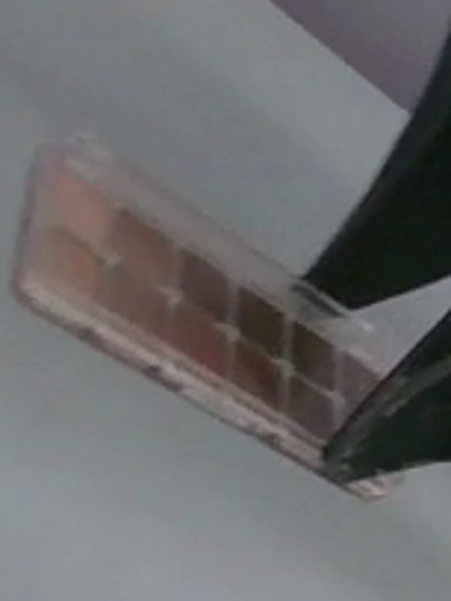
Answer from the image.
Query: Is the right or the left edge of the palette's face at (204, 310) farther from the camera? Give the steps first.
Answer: Normal (right, down, forward): [0.63, -0.47, -0.62]
Result: Right.
